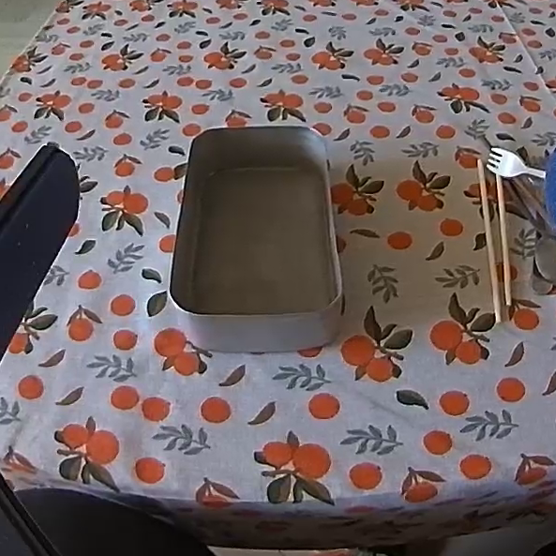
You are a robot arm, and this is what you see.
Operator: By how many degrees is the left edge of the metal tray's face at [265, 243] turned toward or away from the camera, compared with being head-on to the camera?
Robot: Away from the camera by 5 deg.
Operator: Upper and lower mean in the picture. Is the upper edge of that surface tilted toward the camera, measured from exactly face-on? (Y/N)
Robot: N
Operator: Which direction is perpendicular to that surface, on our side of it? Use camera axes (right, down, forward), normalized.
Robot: (-0.06, -0.57, -0.82)
